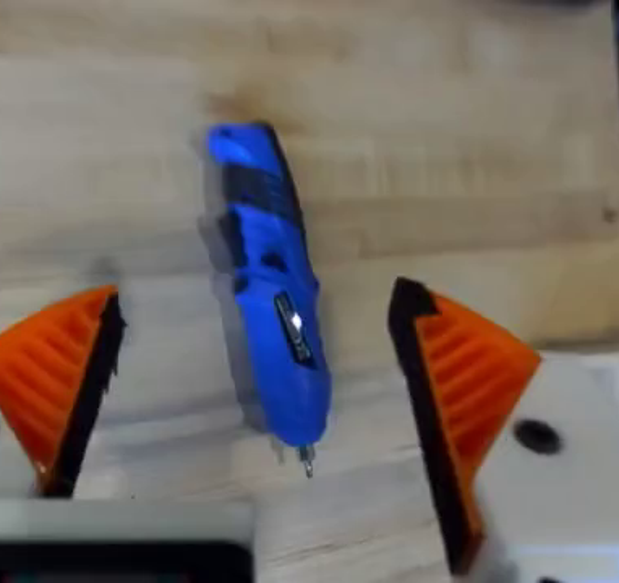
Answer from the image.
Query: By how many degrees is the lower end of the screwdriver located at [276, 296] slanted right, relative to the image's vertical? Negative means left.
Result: 10
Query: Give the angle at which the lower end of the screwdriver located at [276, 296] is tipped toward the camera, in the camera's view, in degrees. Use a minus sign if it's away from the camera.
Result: 0
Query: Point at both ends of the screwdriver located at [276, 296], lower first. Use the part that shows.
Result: [307, 477] and [245, 119]
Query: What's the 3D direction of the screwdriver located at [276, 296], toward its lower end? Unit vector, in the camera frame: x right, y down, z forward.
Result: x=0.17, y=0.99, z=0.00
